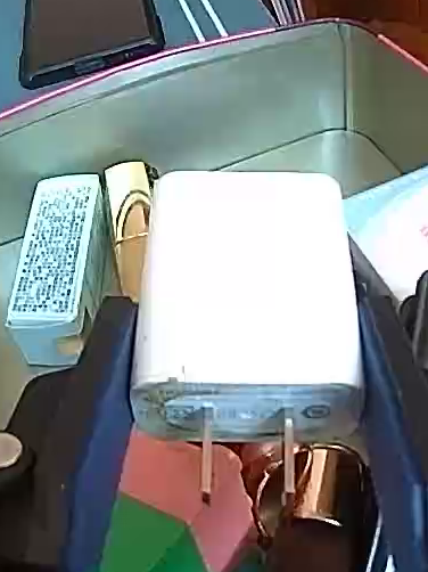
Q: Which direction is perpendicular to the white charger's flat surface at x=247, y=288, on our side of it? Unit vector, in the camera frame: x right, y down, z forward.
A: [-0.02, -0.60, -0.80]
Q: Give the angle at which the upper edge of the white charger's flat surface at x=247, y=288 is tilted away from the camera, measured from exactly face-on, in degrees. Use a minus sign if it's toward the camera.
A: 36
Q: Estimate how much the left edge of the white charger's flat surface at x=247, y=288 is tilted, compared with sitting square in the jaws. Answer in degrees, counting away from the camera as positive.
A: 0
